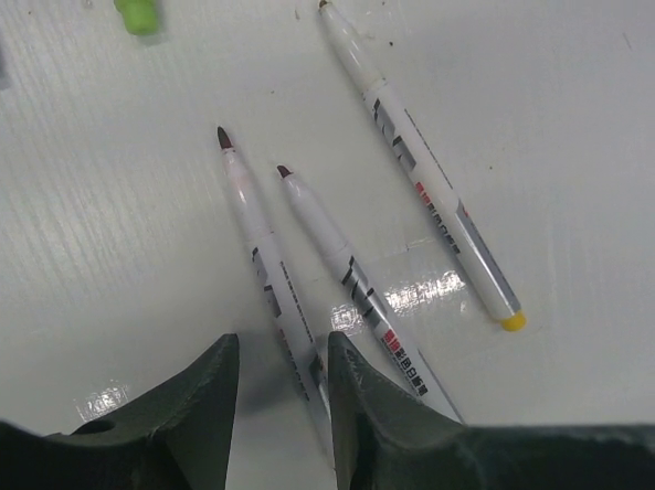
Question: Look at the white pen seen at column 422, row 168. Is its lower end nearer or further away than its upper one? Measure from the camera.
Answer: Further away.

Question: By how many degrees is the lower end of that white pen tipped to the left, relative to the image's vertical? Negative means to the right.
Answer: -31

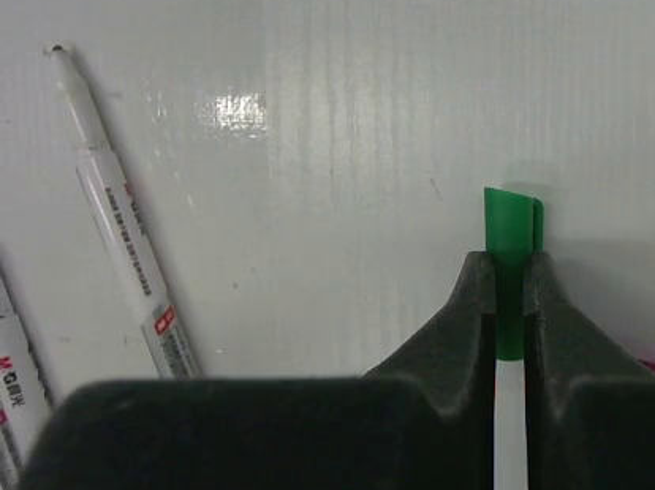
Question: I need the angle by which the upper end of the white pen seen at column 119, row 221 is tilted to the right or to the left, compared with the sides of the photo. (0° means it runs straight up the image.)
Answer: 20 degrees to the left.

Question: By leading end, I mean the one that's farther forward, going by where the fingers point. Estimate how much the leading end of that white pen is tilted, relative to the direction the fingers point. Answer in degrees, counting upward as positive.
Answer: 42

